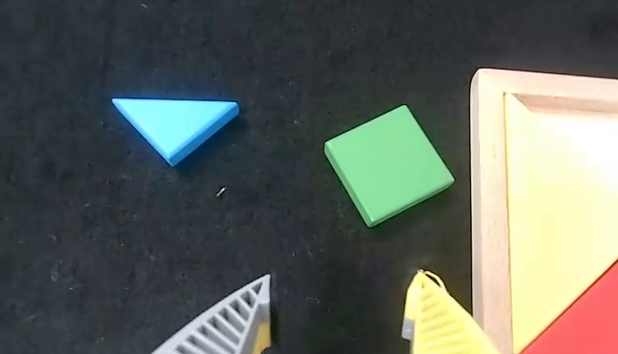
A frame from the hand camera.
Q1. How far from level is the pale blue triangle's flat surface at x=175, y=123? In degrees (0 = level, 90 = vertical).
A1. 2 degrees

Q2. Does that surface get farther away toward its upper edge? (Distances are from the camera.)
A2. yes

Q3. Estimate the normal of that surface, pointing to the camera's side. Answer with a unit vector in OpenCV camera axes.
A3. [0.03, -0.39, -0.92]

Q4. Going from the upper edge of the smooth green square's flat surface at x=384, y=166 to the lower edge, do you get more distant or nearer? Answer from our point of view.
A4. nearer

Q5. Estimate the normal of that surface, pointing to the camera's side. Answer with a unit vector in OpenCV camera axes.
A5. [0.04, -0.34, -0.94]

